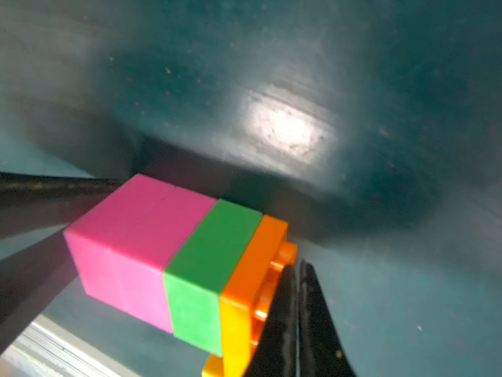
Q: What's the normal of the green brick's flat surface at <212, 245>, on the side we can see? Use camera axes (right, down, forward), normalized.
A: [0.01, -0.72, -0.70]
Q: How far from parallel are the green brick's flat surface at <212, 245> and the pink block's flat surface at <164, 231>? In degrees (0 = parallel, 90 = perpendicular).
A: 2°
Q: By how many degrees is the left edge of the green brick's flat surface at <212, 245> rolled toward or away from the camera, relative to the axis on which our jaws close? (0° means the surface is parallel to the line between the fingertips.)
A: Toward by 5°
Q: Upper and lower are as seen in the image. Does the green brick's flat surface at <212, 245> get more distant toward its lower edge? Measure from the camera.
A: No
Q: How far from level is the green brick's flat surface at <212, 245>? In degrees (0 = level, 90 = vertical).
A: 84°
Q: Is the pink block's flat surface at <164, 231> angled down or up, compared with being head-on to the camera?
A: Up
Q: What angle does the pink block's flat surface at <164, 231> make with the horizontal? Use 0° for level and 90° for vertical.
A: 86°
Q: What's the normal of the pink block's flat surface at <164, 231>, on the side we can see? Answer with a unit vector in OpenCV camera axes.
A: [0.04, -0.73, -0.68]
